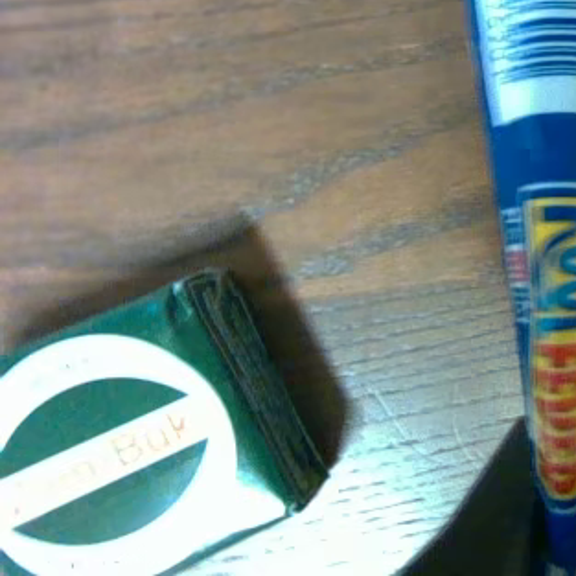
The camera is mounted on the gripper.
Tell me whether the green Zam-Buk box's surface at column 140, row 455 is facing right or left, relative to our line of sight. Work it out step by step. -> Normal (right, down, forward): (-0.31, 0.13, -0.94)
Result: Left.
